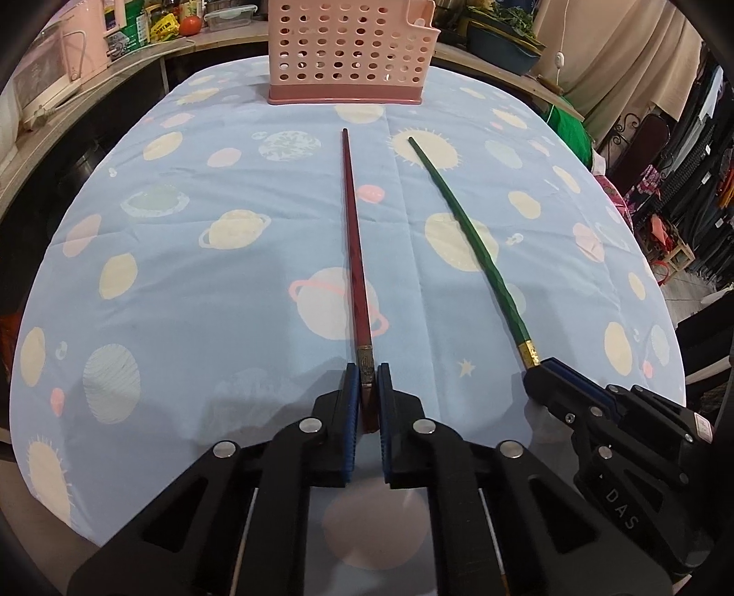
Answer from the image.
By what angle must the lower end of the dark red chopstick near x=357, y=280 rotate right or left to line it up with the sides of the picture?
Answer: turn it left by 5 deg
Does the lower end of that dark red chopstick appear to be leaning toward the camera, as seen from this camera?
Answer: yes
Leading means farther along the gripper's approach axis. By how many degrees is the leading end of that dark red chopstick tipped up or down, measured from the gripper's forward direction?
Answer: up by 47 deg
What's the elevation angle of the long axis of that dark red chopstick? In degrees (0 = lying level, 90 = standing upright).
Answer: 1 deg
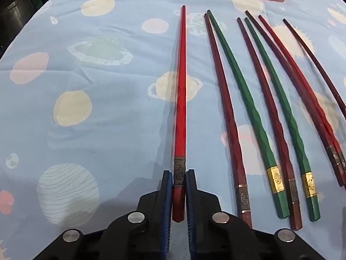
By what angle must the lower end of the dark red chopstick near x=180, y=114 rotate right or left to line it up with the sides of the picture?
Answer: turn it right by 1 deg
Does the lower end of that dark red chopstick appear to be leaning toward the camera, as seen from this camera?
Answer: yes
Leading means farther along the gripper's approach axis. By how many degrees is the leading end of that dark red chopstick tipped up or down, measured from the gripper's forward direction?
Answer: up by 41 deg
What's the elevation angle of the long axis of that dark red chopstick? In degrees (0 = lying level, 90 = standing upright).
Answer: 5 deg
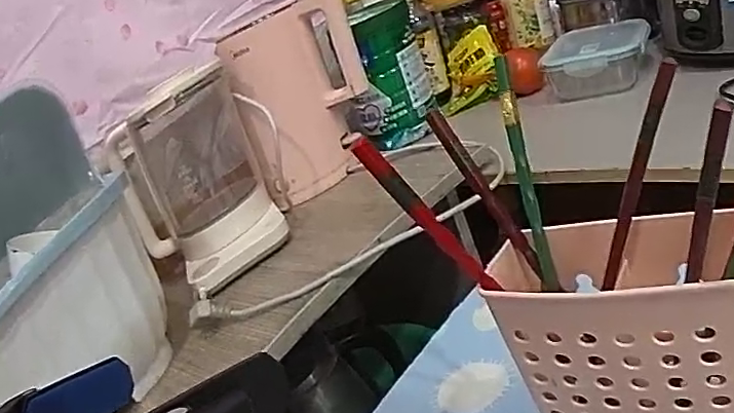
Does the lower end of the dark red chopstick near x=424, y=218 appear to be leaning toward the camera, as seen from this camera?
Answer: no
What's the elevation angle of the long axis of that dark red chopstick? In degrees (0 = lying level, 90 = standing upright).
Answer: 70 deg
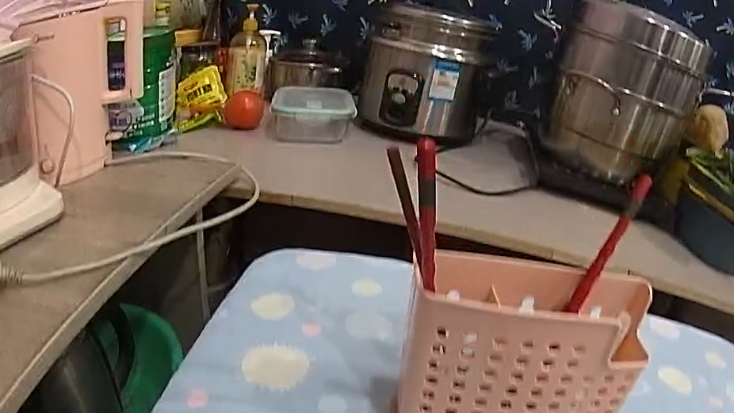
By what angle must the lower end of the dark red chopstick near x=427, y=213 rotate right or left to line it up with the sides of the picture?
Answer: turn it left by 1 deg
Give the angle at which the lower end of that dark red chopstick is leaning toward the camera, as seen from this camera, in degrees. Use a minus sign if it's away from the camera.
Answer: -42
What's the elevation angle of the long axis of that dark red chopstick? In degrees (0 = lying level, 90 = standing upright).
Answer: 70 deg
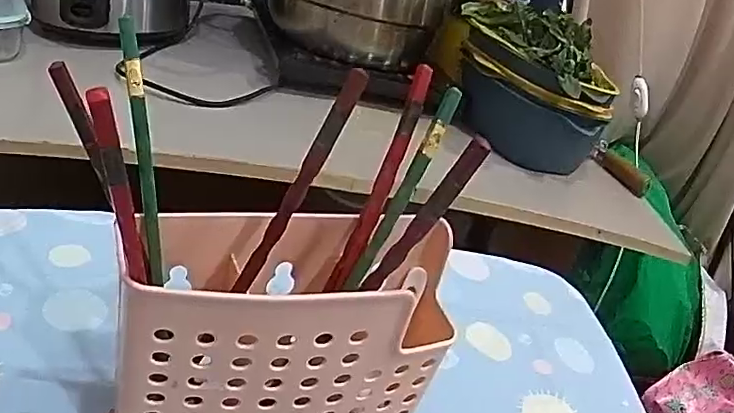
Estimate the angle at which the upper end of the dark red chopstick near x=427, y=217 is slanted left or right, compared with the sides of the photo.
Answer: right by 38 deg
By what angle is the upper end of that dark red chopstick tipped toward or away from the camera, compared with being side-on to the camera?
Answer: toward by 22 deg
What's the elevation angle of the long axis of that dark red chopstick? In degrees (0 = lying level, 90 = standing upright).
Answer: 70 deg
